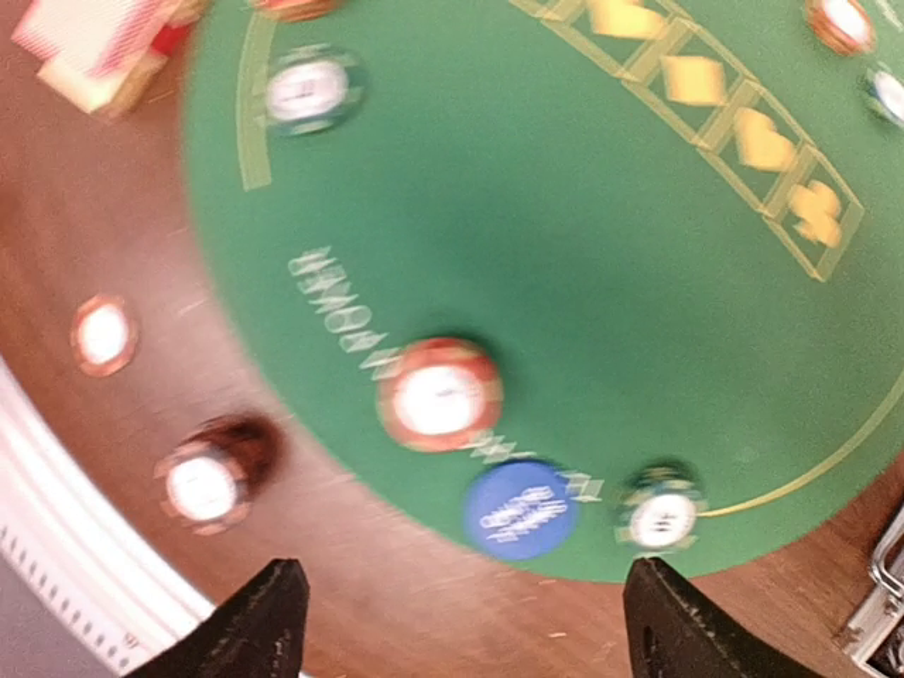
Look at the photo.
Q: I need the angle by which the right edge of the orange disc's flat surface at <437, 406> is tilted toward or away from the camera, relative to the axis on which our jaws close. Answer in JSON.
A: {"direction": "none", "degrees": 0}
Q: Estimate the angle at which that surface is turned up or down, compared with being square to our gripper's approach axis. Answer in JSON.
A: {"direction": "up", "degrees": 19}
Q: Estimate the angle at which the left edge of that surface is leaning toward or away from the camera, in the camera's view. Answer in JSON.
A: {"direction": "away", "degrees": 3}
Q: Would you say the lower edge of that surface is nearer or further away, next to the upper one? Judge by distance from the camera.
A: further away
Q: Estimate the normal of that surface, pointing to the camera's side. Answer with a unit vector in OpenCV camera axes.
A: x=-0.02, y=0.09, z=-1.00
